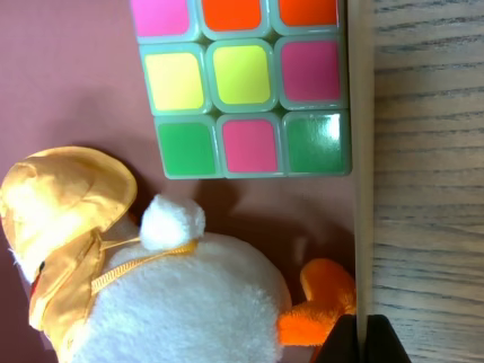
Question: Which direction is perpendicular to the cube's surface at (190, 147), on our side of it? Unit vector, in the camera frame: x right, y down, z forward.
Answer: (-0.30, 0.27, -0.92)

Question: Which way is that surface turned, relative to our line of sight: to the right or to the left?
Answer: Left.

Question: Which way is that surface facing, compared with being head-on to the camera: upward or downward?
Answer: Down.

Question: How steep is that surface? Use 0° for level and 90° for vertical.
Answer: 5°.

